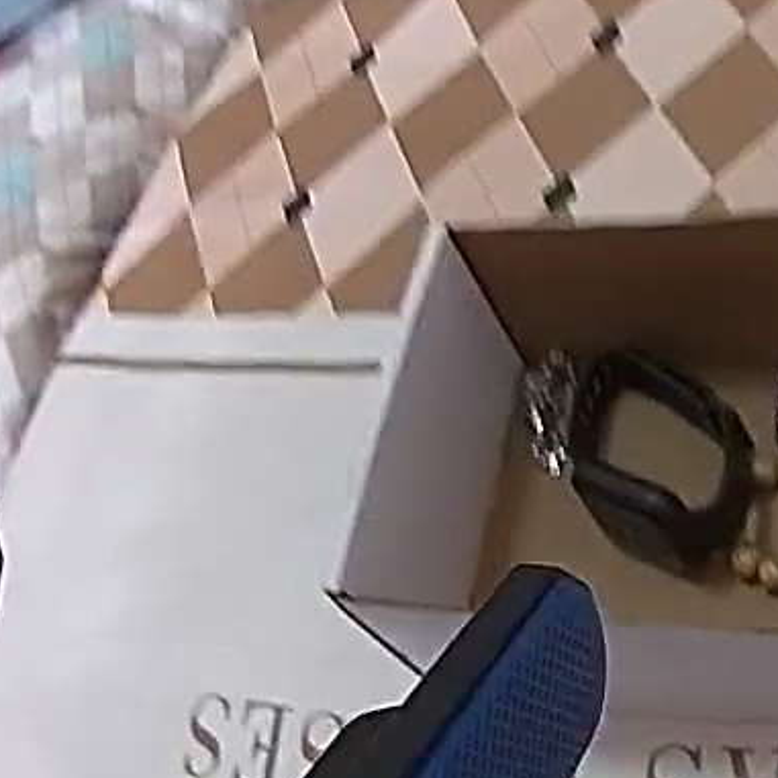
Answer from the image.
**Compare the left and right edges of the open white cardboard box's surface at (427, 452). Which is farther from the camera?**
Right

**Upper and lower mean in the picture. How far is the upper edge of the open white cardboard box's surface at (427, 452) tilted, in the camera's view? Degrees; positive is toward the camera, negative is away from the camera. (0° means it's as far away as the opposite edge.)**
1

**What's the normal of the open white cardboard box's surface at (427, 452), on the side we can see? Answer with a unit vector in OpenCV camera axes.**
[0.85, 0.00, -0.53]

